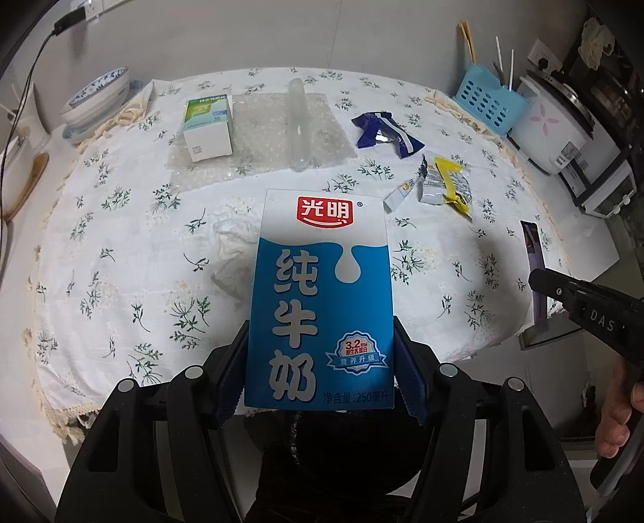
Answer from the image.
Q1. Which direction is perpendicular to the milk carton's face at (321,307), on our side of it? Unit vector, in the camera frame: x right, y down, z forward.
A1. [0.09, -0.39, -0.92]

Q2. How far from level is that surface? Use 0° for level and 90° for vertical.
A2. 4 deg.

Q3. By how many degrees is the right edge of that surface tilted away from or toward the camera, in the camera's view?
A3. 5 deg away.

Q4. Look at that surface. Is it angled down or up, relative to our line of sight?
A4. Up.

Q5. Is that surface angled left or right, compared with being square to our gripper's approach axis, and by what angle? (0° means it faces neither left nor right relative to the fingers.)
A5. 5 deg right.

